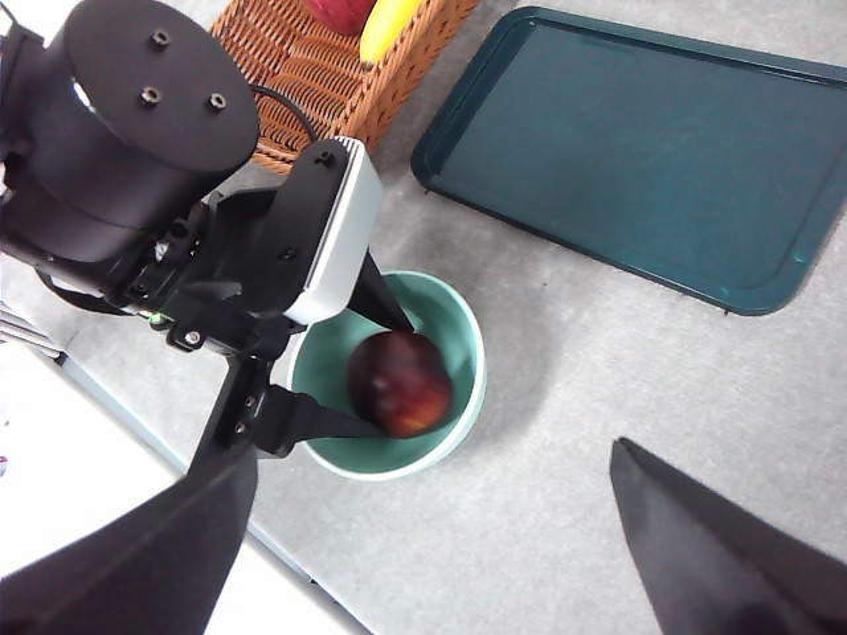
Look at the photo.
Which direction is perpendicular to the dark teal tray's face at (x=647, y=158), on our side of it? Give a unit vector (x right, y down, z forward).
(-0.37, -0.36, -0.86)
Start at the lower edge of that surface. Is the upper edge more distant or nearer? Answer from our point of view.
More distant
